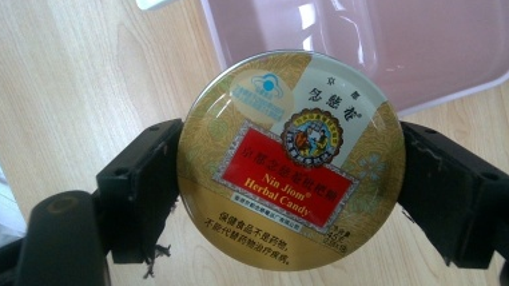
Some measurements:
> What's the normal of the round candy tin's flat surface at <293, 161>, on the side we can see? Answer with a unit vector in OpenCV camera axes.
[-0.01, 0.23, -0.97]
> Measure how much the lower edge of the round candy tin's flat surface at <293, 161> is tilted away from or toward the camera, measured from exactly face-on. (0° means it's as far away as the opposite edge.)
17 deg away
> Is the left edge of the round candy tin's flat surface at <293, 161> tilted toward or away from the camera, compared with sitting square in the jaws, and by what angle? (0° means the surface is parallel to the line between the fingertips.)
1 deg away
